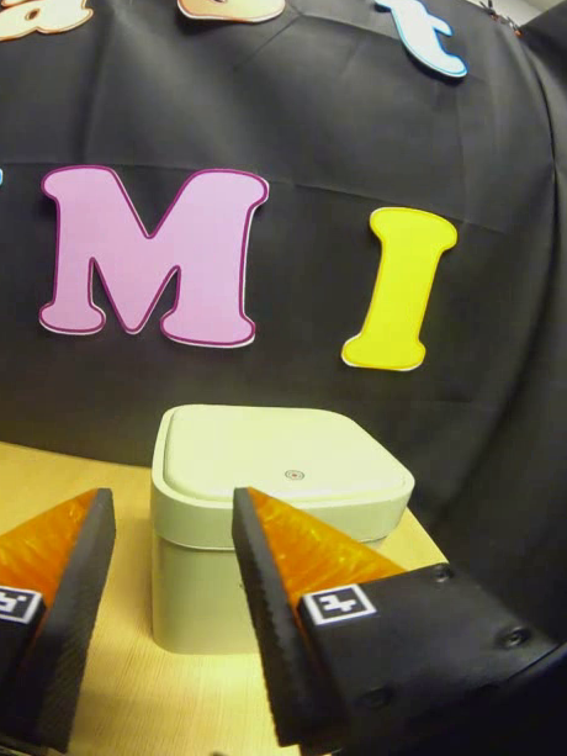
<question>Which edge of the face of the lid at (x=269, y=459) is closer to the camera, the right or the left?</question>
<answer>the left edge</answer>
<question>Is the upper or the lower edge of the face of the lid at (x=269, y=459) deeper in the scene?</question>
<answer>the upper edge</answer>
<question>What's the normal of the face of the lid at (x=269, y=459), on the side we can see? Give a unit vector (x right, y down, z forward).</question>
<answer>x=0.13, y=-0.96, z=-0.26</answer>
